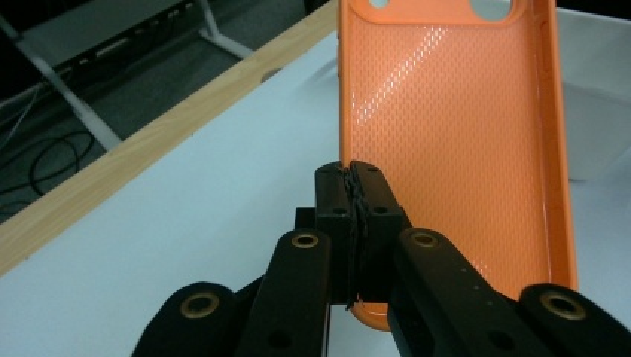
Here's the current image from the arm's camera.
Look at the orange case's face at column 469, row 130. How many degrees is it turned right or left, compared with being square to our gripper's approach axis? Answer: 4° right
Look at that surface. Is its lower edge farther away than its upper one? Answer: nope
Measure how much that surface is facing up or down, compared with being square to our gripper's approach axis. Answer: 25° up
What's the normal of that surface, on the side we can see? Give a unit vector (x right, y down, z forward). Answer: (0.06, -0.12, -0.99)
